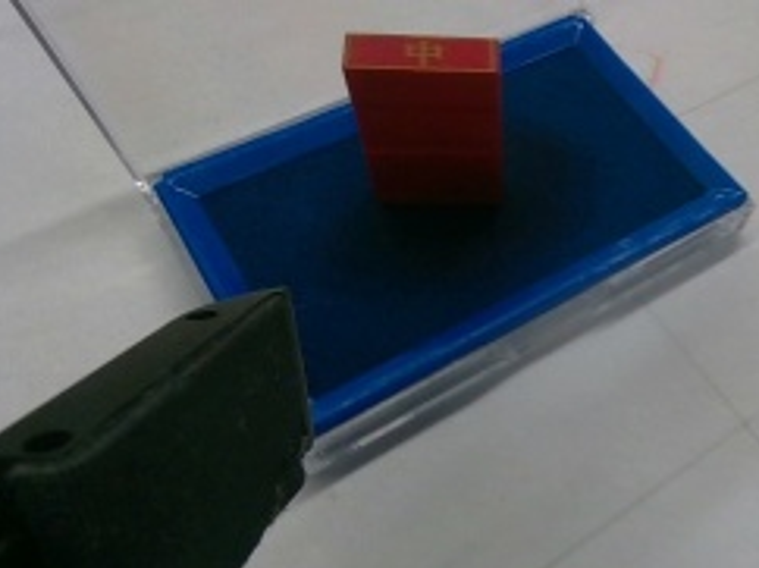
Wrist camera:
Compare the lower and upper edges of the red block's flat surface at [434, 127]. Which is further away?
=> the lower edge
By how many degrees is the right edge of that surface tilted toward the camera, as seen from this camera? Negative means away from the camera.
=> 3
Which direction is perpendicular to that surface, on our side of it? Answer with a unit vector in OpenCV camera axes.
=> [-0.07, 0.78, -0.63]
